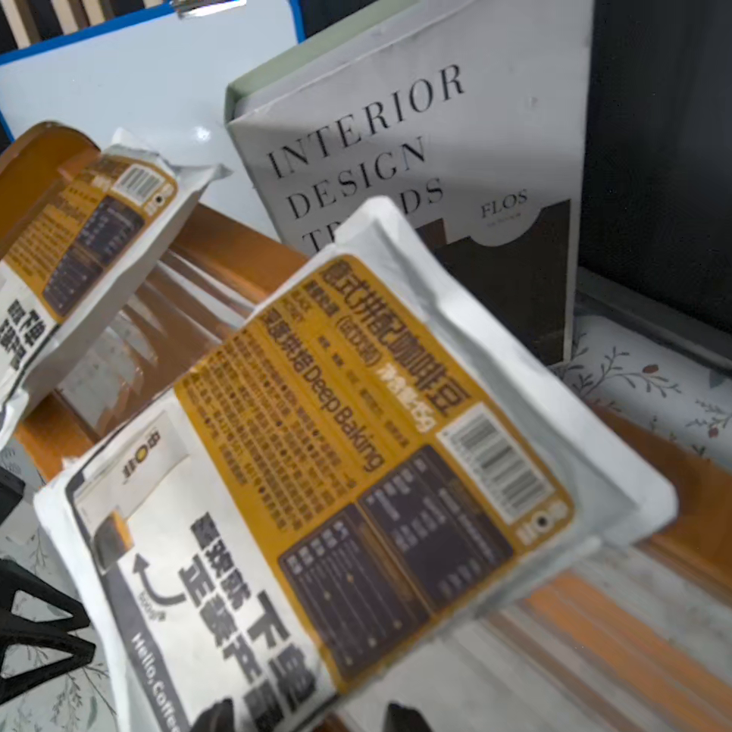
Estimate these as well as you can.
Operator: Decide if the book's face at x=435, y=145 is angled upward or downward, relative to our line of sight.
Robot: Down
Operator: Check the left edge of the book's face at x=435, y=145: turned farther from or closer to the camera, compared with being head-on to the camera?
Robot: Closer
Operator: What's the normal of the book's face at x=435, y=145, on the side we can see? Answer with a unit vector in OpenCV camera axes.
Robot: x=0.11, y=0.74, z=-0.66
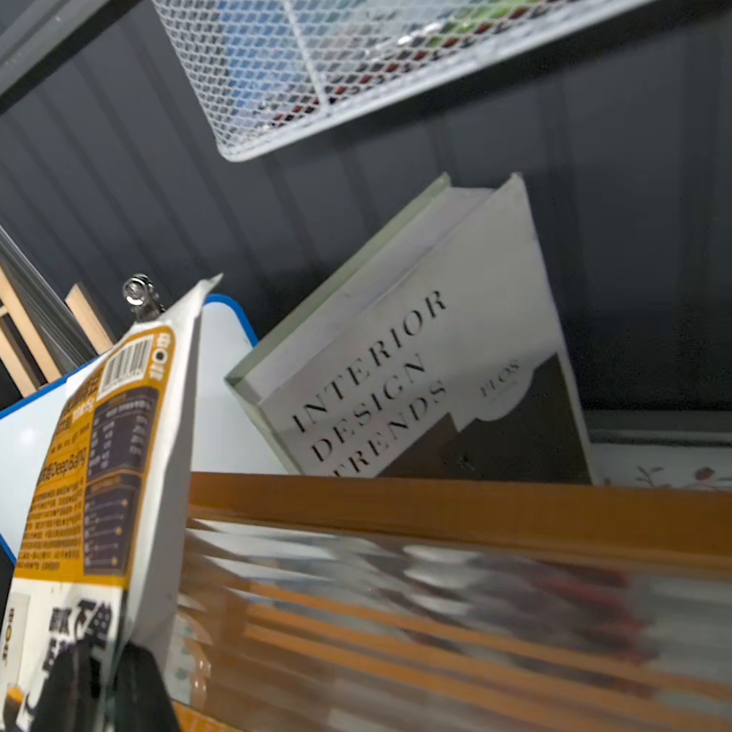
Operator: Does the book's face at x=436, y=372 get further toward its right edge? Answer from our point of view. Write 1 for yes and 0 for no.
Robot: 1
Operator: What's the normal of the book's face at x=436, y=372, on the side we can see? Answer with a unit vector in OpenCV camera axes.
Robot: x=0.61, y=0.34, z=-0.72
